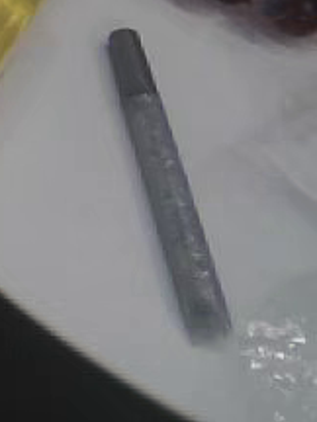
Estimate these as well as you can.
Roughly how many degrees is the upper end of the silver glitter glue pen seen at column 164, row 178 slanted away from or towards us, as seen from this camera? 22° away from us.
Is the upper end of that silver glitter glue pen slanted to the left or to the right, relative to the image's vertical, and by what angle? 17° to the left.
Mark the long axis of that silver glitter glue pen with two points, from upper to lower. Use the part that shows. column 117, row 30 and column 214, row 340
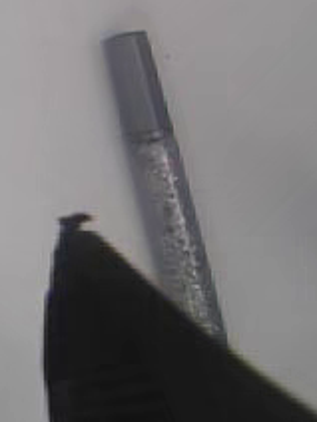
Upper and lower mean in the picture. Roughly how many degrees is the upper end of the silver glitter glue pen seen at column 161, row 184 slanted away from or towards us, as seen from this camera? 11° towards us.
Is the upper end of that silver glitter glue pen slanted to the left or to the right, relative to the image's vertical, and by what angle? 15° to the left.
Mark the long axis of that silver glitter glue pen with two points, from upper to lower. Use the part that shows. column 122, row 34 and column 204, row 344
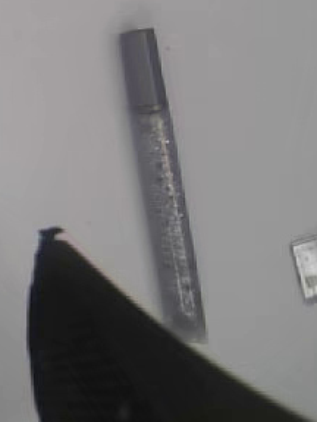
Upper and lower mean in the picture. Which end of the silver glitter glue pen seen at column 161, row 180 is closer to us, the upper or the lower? The upper end.
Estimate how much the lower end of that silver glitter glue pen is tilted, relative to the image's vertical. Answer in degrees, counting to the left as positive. -9
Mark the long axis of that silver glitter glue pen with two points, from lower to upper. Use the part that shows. column 188, row 341 and column 136, row 30
